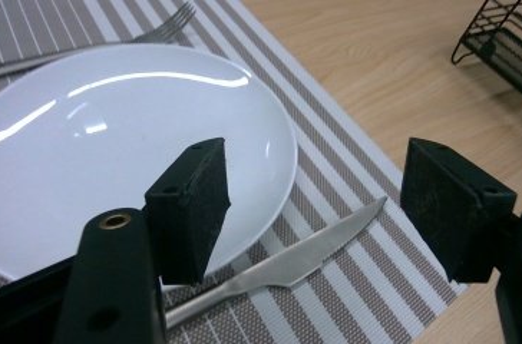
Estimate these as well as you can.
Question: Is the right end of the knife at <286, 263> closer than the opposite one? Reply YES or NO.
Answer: NO

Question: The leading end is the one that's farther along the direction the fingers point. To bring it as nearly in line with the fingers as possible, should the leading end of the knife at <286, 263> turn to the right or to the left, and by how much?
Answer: turn it 60 degrees left

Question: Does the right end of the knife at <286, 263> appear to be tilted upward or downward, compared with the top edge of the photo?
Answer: up

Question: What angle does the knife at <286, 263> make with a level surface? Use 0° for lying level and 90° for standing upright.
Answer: 1 degree

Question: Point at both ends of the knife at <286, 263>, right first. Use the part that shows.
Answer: <392, 207> and <166, 325>

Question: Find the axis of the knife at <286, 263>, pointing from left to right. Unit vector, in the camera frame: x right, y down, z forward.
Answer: (0.89, -0.33, 0.31)

